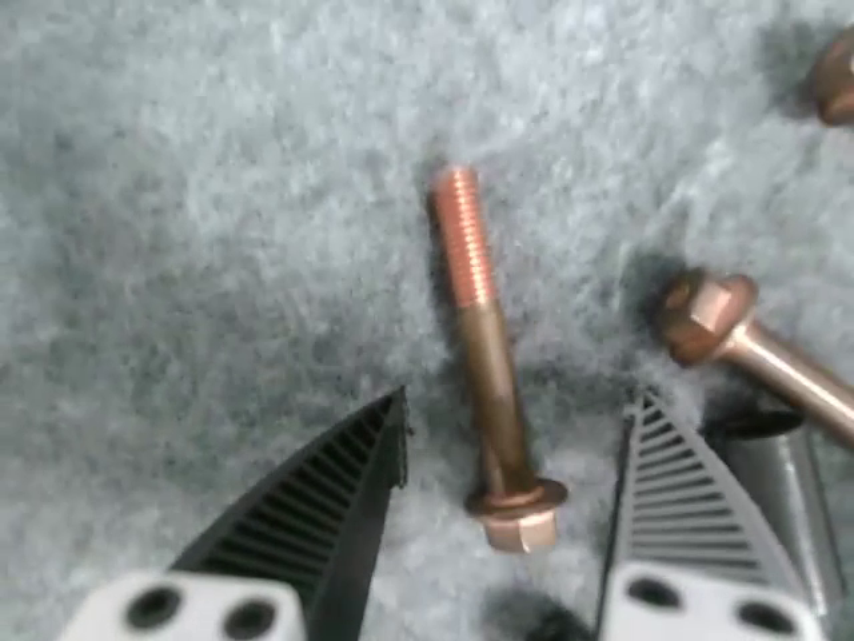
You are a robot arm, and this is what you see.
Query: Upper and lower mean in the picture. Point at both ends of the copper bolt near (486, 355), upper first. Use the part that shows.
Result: (450, 168) and (523, 552)
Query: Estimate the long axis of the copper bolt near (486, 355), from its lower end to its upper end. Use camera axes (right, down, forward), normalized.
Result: [-0.19, -0.98, -0.01]
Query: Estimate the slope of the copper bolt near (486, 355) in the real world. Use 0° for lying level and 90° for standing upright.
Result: 2°
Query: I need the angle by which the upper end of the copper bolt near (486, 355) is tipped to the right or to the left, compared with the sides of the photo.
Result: 11° to the left
